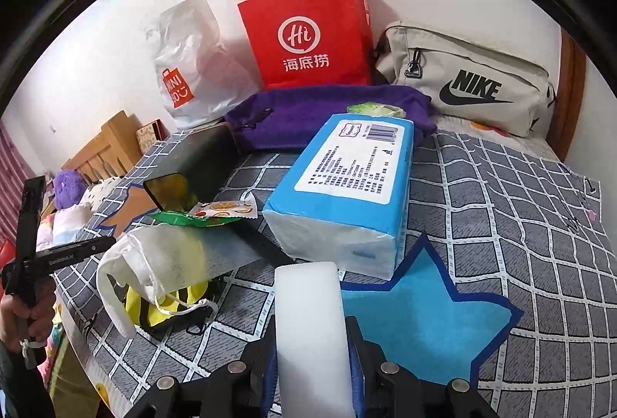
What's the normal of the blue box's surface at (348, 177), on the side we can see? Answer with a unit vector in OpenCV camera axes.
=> (-0.20, -0.69, -0.70)
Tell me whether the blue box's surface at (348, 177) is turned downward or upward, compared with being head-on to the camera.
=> Up
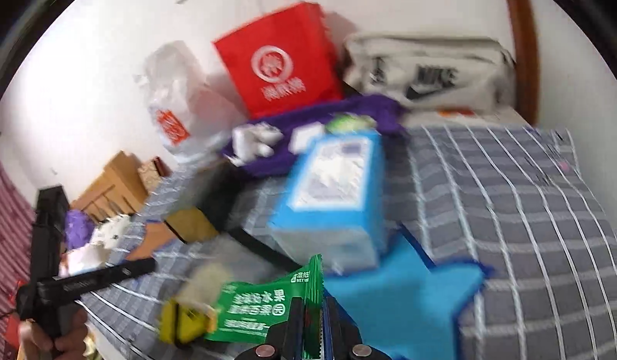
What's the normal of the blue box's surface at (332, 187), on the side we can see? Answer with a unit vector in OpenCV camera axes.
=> (-0.32, -0.76, -0.56)
